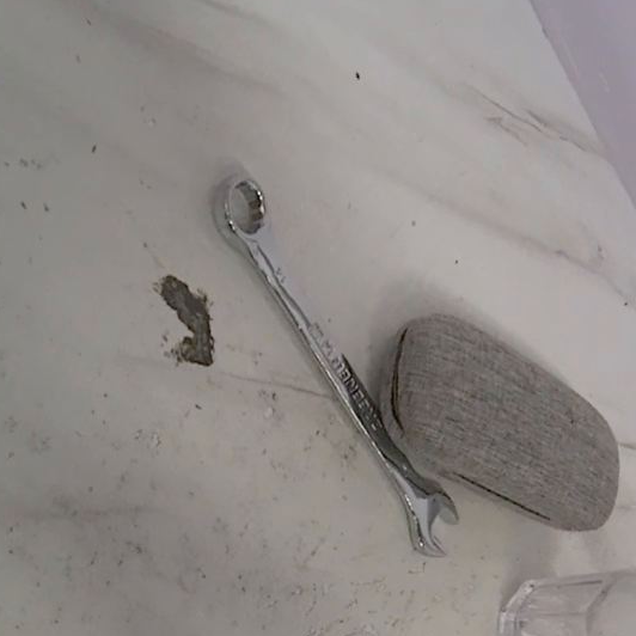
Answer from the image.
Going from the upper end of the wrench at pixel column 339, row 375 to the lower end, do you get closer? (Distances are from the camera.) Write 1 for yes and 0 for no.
0
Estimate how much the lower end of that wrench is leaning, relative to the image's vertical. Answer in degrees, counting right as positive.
33
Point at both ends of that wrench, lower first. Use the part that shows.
column 451, row 548 and column 217, row 187
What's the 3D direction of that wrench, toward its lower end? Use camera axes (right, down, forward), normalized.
x=0.56, y=0.78, z=0.28
